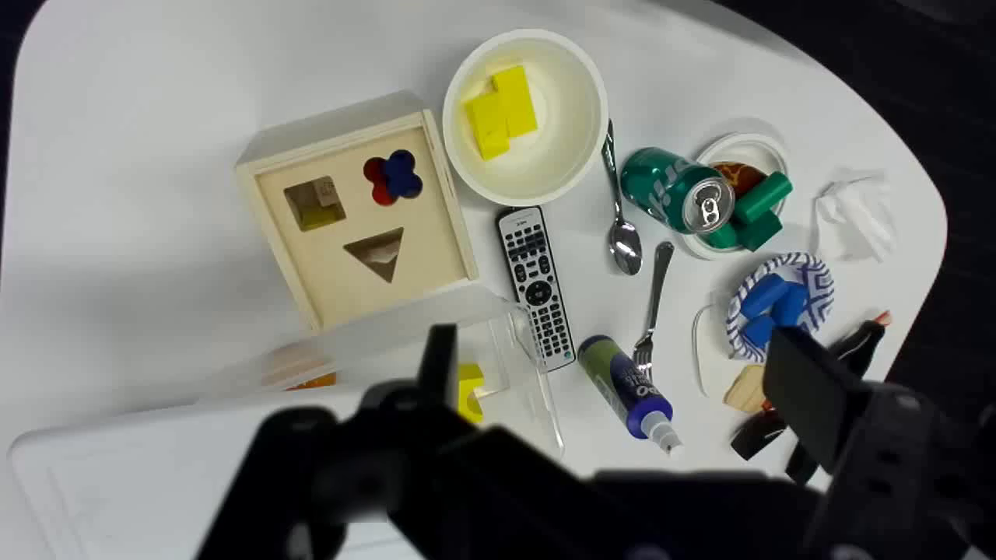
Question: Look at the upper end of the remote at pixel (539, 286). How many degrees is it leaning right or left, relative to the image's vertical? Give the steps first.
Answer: Ends: upper (513, 207); lower (564, 366)
Result: 18° left

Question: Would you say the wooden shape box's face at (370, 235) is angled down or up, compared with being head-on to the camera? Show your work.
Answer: Normal (right, down, forward): [0.24, 0.38, -0.89]
Result: down

